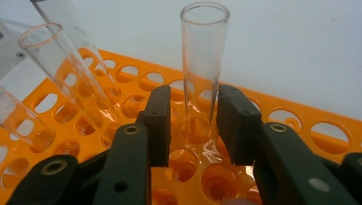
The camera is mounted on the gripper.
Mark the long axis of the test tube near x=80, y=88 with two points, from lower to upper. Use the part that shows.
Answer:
x=117, y=136 and x=33, y=27
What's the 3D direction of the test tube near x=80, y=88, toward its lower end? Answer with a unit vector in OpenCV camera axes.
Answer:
(0.05, 0.57, 0.82)
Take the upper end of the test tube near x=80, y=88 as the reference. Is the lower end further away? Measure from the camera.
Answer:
yes
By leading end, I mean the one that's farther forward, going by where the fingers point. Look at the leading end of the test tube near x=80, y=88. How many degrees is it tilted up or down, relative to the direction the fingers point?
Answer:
52° down
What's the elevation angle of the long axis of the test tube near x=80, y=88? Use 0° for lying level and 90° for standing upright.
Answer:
85°
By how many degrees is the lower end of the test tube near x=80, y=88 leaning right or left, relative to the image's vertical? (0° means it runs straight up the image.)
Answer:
38° right
